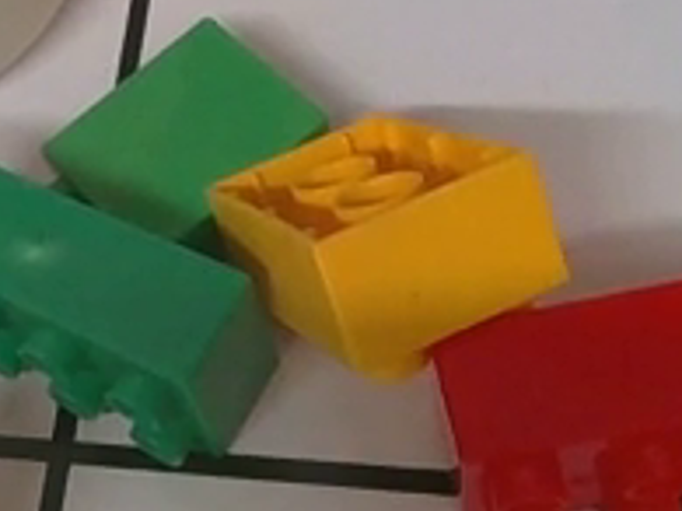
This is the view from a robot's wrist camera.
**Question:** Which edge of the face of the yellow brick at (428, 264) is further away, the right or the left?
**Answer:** right

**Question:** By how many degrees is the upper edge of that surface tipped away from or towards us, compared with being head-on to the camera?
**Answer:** 10° towards

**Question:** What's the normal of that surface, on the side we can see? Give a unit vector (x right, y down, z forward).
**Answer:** (0.32, 0.16, -0.93)

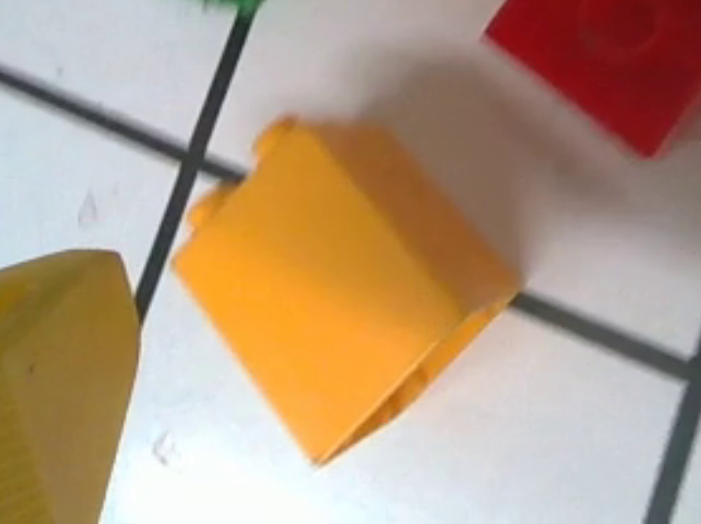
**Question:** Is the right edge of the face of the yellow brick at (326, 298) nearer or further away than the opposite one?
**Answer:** nearer

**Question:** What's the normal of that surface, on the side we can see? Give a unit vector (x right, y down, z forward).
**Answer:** (-0.40, 0.09, -0.91)

